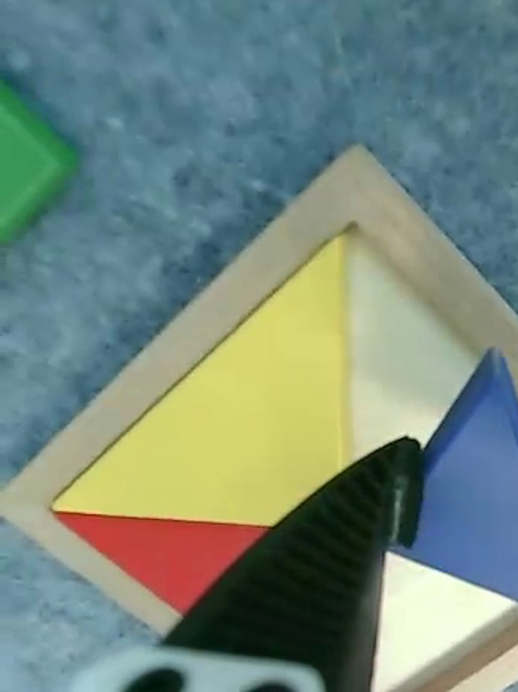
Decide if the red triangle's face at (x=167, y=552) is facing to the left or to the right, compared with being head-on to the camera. left
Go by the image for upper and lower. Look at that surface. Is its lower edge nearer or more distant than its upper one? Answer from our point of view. more distant
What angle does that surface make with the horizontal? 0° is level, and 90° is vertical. 2°
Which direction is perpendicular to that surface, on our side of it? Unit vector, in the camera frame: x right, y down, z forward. x=-0.31, y=0.39, z=-0.87
